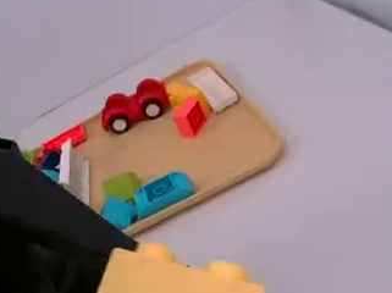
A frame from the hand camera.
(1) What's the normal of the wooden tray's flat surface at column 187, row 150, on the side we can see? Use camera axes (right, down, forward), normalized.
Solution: x=-0.36, y=-0.75, z=-0.56
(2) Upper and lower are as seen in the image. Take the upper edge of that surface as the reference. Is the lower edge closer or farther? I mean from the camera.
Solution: Closer.
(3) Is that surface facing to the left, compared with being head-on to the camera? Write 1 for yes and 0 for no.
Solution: 1
